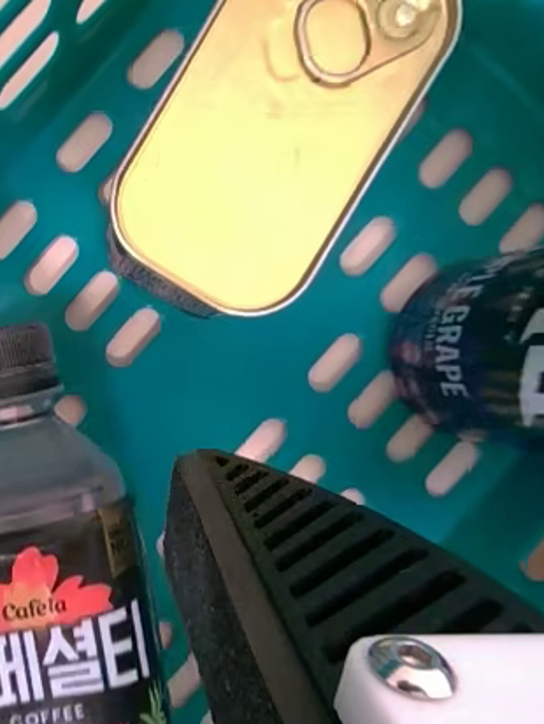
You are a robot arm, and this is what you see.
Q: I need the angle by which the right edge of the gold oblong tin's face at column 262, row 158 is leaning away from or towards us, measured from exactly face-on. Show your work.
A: Normal (right, down, forward): (0.32, 0.00, -0.95)
Result: away from us by 18°
